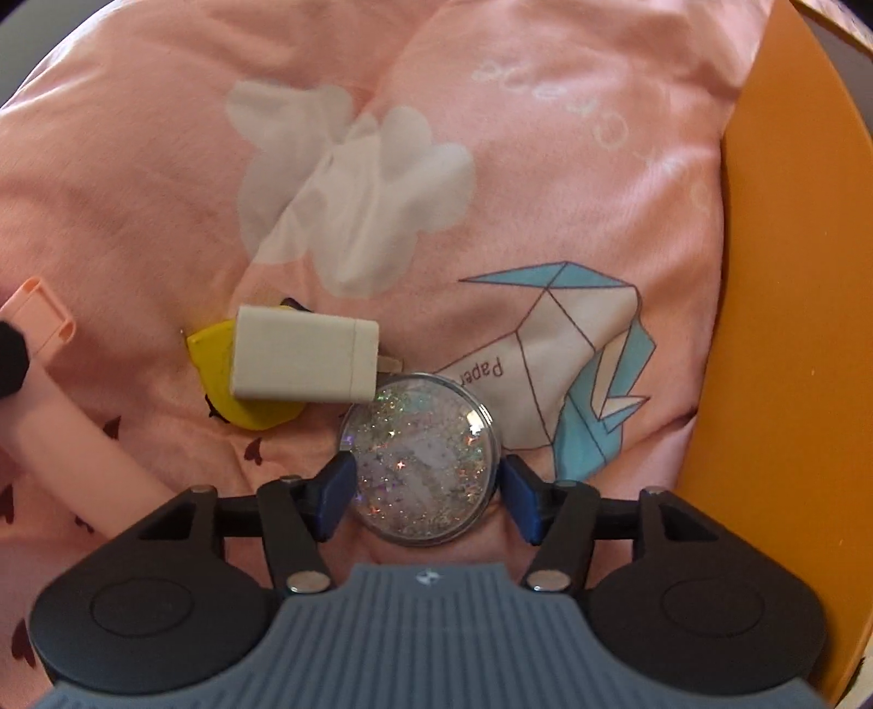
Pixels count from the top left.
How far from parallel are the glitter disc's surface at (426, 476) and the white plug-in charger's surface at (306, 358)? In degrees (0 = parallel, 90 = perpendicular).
39 deg
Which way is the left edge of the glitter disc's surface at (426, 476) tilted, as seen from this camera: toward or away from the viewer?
away
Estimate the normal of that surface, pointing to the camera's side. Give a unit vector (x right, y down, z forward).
(-0.22, -0.19, -0.96)
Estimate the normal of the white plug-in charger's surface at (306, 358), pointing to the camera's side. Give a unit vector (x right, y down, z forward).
(0.43, -0.06, -0.90)
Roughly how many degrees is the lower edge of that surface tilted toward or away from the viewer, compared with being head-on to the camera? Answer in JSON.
{"direction": "toward", "degrees": 3}
